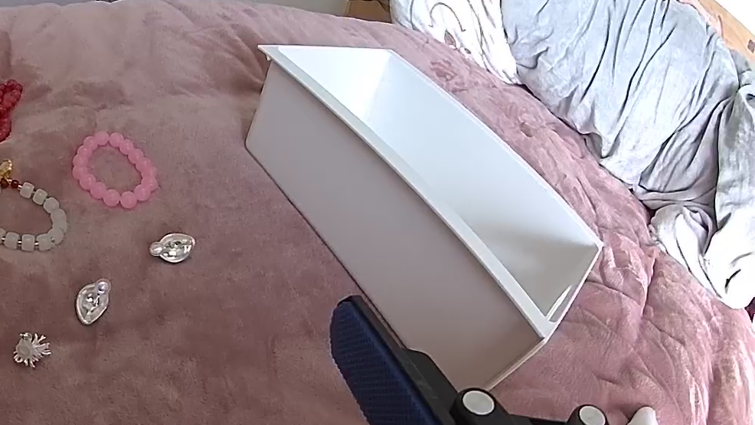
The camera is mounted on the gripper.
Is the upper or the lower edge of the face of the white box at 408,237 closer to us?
upper
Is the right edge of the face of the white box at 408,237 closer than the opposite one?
yes
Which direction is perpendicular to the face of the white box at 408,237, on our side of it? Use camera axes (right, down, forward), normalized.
[-0.65, 0.27, -0.71]
